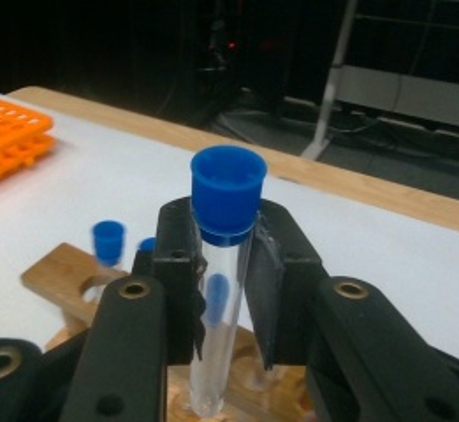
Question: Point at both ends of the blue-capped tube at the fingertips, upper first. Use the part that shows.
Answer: (232, 146) and (209, 417)

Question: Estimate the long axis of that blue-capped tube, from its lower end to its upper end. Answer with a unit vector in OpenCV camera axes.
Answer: [0.07, -0.83, -0.56]

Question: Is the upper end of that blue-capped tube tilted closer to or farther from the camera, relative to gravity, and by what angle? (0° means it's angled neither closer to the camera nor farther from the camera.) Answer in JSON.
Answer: {"direction": "farther", "degrees": 3}

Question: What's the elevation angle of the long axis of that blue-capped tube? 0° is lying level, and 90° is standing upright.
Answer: 87 deg

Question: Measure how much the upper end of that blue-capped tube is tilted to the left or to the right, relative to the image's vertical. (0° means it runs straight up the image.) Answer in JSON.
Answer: {"direction": "right", "degrees": 5}

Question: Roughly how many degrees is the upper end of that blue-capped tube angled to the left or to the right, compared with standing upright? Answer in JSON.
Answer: {"direction": "left", "degrees": 1}

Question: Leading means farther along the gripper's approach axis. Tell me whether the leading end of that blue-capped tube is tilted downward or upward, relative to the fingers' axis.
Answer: down

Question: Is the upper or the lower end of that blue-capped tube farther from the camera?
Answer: the lower end

